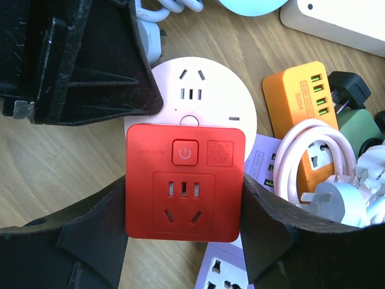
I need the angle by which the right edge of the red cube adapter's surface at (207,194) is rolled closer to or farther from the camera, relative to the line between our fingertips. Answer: 0 degrees
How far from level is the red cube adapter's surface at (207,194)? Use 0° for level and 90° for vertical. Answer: 15 degrees
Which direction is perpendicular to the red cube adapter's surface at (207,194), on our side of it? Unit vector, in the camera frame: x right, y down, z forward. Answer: x=-0.01, y=0.04, z=-1.00
